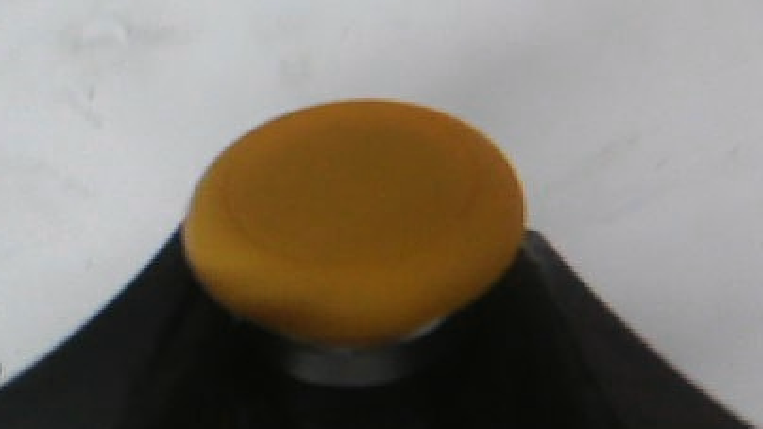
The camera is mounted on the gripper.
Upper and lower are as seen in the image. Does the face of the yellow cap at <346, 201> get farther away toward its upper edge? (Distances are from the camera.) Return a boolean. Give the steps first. Normal (right, down, forward): x=0.01, y=-0.73, z=-0.68
Result: True
